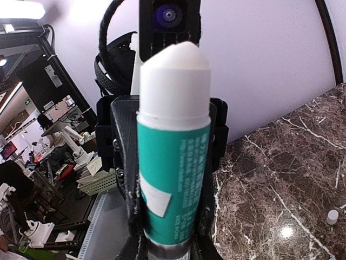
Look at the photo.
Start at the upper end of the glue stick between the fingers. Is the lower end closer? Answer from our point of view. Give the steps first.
Ends: lower (166,259); upper (176,41)
Axis, upper to lower (right, down, forward): [-0.04, 0.94, 0.33]
Result: No.
